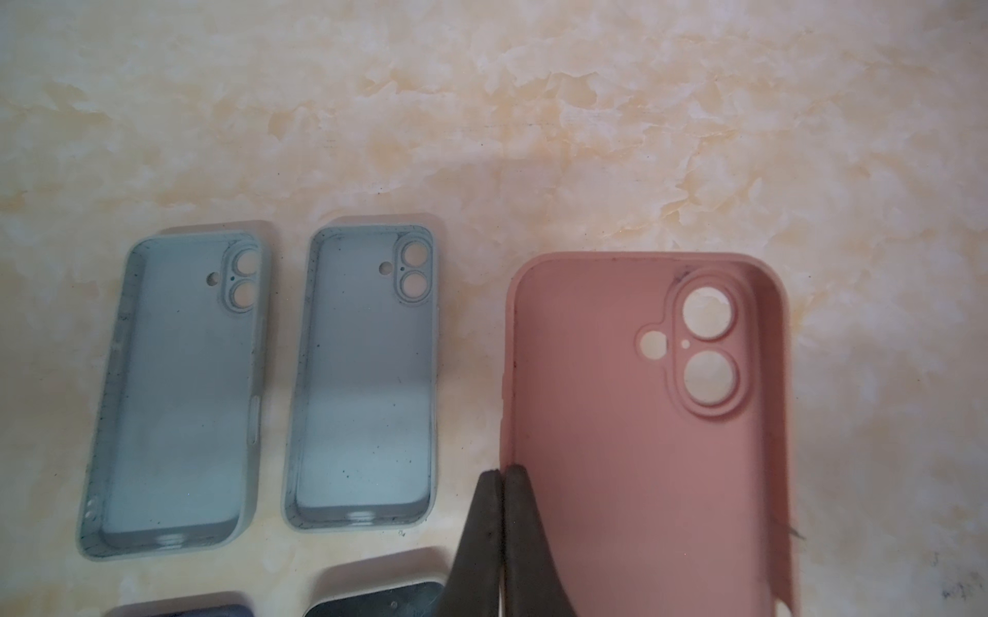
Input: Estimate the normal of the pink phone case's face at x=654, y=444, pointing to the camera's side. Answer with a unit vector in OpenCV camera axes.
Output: x=-0.07, y=-0.02, z=-1.00
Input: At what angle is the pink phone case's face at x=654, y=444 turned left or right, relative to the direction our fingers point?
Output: left by 5°
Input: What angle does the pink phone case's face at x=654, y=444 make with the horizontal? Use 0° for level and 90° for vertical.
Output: 13°
